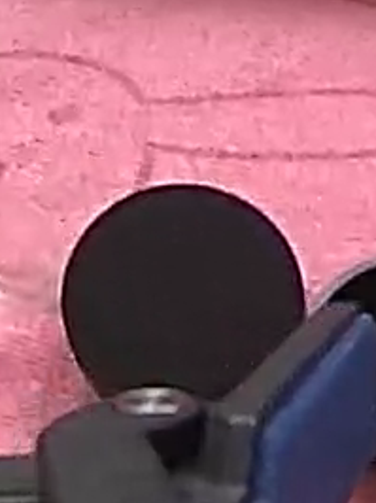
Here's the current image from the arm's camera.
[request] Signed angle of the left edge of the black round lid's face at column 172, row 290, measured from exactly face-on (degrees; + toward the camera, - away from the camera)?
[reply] -16
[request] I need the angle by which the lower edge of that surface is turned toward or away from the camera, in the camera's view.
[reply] Toward by 25 degrees.
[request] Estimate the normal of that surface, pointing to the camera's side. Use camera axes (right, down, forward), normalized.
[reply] [-0.24, -0.43, -0.87]
